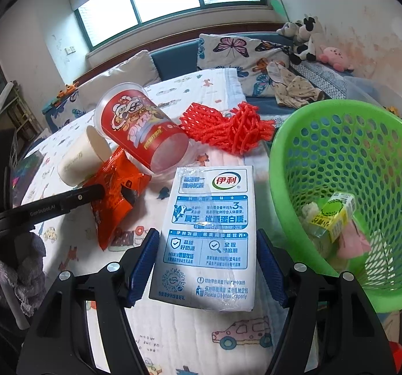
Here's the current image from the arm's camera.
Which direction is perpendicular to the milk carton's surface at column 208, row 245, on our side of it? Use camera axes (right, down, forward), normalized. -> [-0.18, -0.59, -0.79]
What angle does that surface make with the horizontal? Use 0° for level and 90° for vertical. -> 3 degrees
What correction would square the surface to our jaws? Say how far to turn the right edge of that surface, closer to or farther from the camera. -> turn it farther from the camera by 9 degrees
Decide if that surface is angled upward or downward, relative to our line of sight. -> upward
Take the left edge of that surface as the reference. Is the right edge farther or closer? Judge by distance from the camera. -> closer
